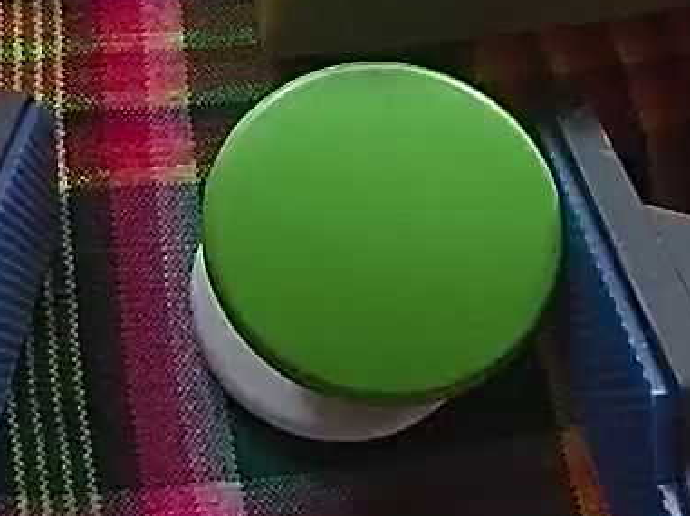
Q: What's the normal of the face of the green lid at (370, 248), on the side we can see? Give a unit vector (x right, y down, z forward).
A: (0.13, -0.28, -0.95)
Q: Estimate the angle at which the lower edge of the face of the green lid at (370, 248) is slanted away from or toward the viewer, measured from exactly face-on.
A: 17 deg toward
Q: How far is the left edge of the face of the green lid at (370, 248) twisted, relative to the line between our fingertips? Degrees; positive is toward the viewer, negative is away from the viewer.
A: 4
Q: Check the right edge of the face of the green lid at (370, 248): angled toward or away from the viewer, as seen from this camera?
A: away
